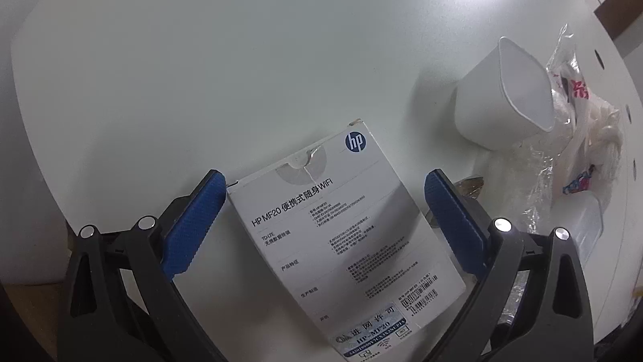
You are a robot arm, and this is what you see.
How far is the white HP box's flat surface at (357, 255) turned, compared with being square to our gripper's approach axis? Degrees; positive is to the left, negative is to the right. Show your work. Normal (right, down, forward): [0.12, -0.10, -0.99]
Fingers: [0.00, -0.54, 0.84]
Result: -9
